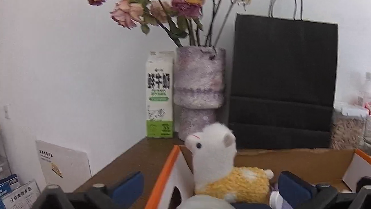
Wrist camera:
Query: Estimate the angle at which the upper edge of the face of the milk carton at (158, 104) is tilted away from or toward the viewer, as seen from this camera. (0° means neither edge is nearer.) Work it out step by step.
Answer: Normal (right, down, forward): x=-0.06, y=0.17, z=-0.98
Result: Toward the viewer by 10 degrees
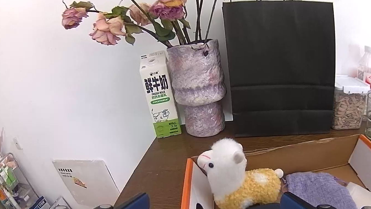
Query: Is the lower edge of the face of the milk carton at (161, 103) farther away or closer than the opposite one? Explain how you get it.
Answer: Normal (right, down, forward): x=-0.02, y=0.31, z=-0.95
Result: Farther away
